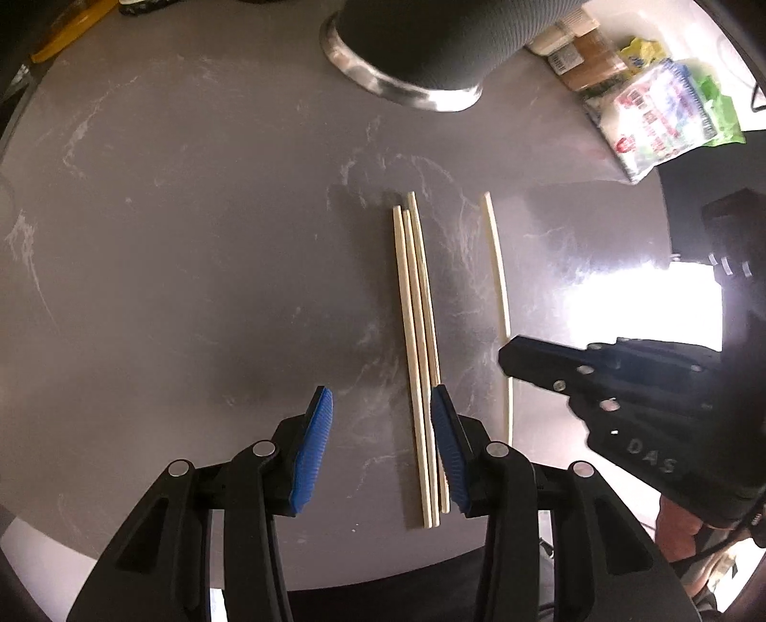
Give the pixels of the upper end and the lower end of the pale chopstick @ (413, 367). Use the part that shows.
(394, 206) and (427, 528)
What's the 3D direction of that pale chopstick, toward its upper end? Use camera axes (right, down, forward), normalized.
x=-0.12, y=-0.99, z=-0.06
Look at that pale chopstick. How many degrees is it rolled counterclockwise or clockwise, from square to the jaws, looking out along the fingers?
7° counterclockwise.
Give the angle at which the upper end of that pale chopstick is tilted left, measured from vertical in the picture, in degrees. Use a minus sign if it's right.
6
